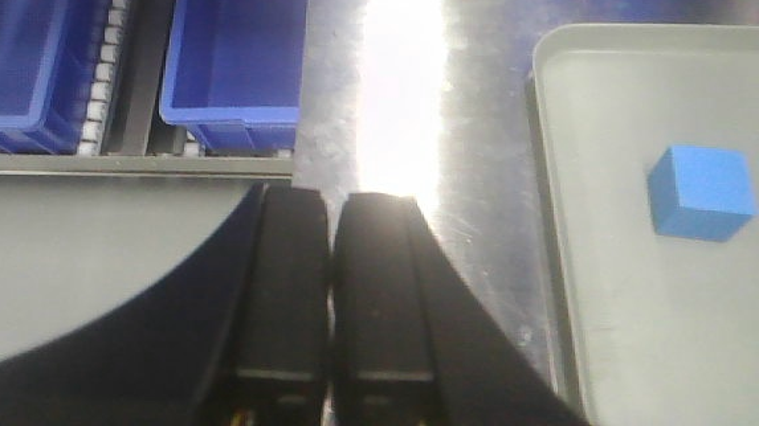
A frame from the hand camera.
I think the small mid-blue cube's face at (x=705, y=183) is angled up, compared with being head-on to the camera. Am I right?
Yes.
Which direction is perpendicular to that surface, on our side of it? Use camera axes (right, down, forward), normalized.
x=0.05, y=-0.39, z=-0.92
